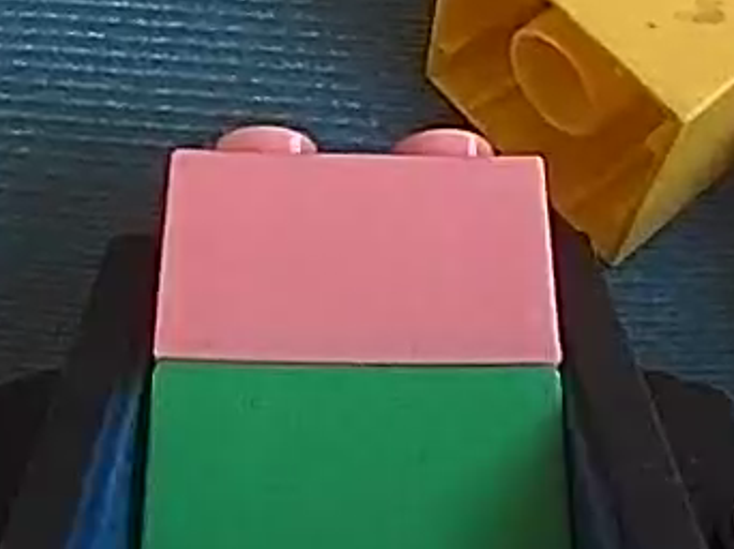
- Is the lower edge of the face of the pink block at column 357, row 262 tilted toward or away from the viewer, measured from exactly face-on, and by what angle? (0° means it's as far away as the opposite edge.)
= 29° toward the viewer.
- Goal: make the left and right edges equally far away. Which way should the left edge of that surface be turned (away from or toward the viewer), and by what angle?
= 0°.
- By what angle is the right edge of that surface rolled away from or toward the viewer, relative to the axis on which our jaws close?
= 2° toward the viewer.
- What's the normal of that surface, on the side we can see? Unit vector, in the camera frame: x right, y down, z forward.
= x=0.00, y=-0.48, z=-0.88
